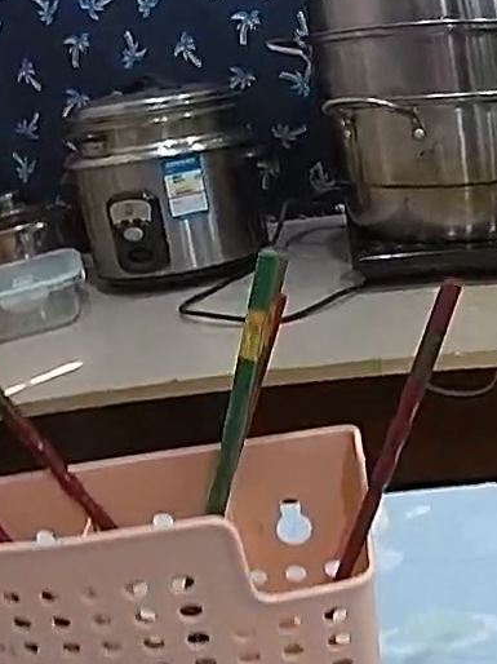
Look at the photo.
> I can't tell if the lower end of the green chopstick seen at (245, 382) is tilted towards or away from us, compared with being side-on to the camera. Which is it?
Away
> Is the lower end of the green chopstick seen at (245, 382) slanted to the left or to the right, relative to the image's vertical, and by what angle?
12° left
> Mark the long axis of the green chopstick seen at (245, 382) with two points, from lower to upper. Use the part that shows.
(216, 516) and (273, 248)
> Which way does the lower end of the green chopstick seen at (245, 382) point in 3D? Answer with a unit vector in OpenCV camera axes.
(-0.20, 0.94, 0.29)
